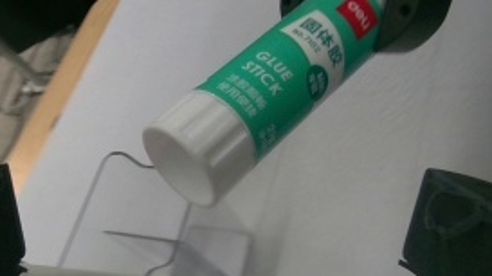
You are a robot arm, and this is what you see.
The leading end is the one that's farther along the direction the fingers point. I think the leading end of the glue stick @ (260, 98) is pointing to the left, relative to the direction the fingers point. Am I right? no
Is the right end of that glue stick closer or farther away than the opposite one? farther away
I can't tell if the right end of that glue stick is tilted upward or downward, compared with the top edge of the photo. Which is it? up
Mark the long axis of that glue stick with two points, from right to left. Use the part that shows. (380, 1) and (163, 177)
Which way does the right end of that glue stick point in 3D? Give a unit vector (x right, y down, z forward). [0.68, -0.56, 0.46]
